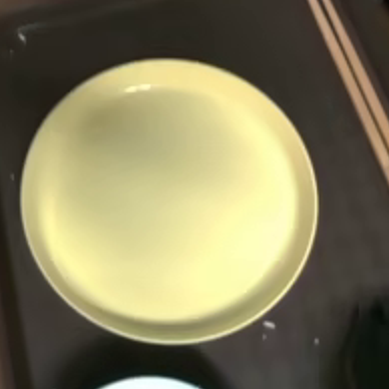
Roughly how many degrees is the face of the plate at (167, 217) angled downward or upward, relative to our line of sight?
15 degrees upward.

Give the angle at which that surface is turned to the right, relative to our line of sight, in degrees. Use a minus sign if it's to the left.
2

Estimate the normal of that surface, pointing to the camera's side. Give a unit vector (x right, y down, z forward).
x=0.07, y=-0.29, z=-0.96

